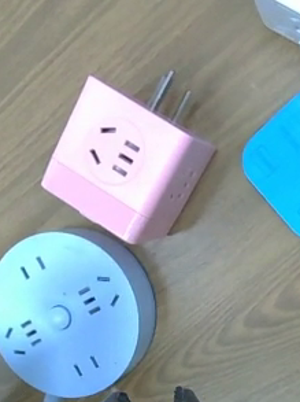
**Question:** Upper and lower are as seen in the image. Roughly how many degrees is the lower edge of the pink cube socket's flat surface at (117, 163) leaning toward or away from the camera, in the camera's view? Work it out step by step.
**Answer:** Normal (right, down, forward): (-0.31, -0.02, -0.95)
Result: 5 degrees toward

